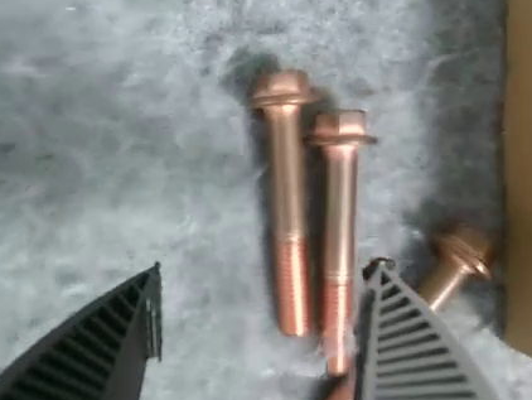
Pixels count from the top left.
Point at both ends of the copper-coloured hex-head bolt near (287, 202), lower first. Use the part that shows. (296, 335) and (279, 71)
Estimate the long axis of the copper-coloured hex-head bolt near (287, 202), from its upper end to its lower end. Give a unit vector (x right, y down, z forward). (0.06, 0.99, 0.11)
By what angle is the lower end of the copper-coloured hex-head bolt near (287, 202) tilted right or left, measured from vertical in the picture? 4° right.
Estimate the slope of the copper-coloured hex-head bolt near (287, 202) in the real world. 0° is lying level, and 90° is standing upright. 5°.
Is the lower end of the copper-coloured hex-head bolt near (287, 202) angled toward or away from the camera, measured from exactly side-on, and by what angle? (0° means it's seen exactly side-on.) 7° away from the camera.
